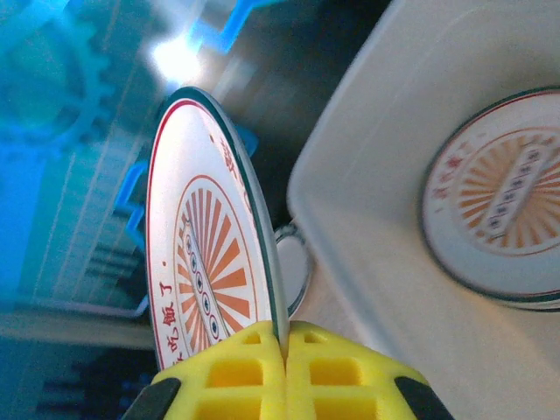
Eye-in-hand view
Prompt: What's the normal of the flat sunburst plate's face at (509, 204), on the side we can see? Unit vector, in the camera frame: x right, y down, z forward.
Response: (-0.82, -0.32, -0.48)

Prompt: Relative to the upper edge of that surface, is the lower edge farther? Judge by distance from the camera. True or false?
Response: false

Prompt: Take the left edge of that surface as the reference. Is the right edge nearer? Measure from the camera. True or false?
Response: true

